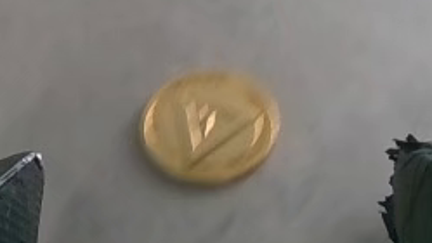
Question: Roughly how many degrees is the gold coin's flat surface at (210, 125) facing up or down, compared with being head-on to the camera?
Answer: up by 31 degrees

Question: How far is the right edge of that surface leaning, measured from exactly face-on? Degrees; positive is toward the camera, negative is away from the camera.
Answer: 0

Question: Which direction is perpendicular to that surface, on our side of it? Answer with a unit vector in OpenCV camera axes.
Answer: [0.00, -0.52, -0.86]

